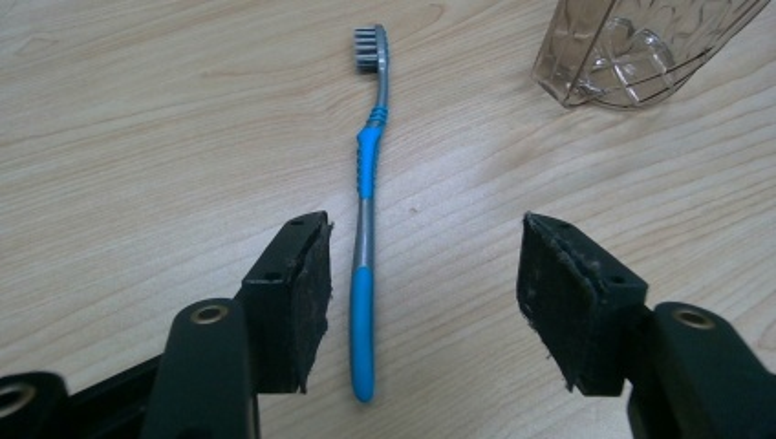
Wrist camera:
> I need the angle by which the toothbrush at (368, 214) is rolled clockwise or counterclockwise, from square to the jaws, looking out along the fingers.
Clockwise by 4 degrees.
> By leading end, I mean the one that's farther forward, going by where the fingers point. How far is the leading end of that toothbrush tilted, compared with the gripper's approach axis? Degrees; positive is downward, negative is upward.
-49
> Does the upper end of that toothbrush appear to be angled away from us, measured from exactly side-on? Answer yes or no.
Yes.
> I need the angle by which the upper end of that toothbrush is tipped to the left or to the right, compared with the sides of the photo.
To the right by 5 degrees.
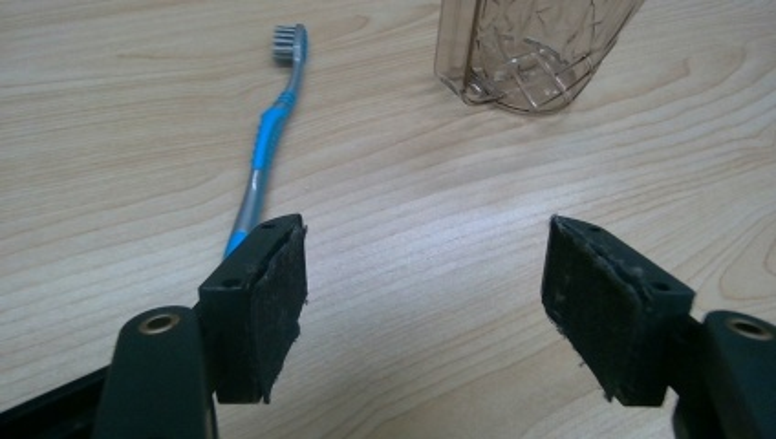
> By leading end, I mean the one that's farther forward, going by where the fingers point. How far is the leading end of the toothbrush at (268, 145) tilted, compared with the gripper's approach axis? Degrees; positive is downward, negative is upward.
-40
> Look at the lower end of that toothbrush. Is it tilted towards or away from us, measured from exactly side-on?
Towards us.
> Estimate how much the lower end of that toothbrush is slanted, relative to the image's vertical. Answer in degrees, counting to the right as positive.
-17
